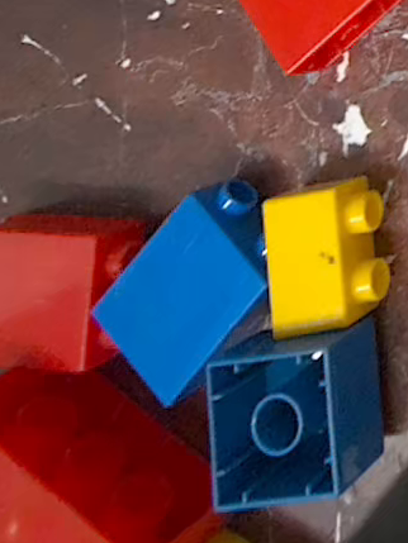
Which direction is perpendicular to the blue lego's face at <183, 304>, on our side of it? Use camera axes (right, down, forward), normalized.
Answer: [-0.62, 0.23, -0.75]
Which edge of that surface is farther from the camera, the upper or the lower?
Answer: lower
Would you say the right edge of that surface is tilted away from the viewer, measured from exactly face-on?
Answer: no
